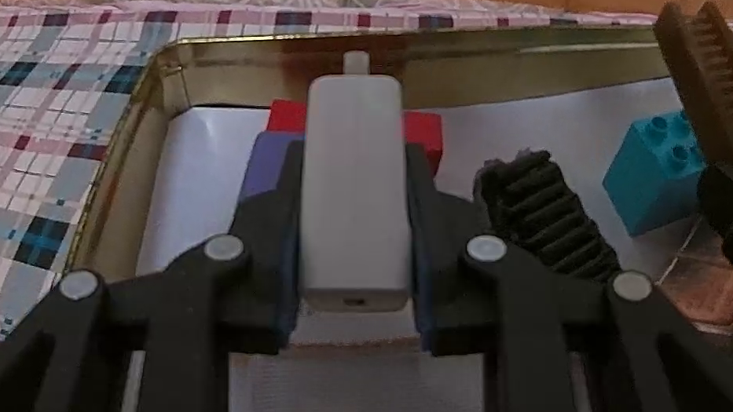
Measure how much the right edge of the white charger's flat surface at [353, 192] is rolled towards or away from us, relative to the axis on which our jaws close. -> 1 degree towards
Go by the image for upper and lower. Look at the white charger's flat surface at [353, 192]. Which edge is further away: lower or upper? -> upper
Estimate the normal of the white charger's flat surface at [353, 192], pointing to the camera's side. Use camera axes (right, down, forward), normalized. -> [0.01, -0.33, -0.94]
